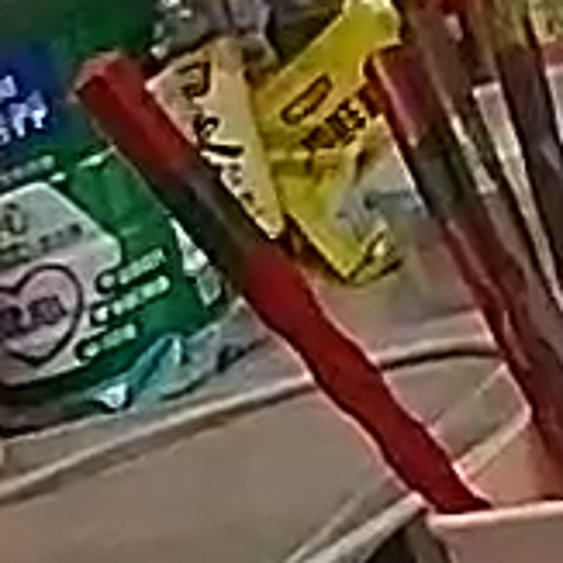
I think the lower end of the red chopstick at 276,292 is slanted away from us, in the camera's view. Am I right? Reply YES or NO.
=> YES
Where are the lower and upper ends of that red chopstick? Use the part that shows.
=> 473,520 and 86,64
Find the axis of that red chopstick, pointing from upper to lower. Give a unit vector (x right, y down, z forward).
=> [0.64, 0.73, 0.25]
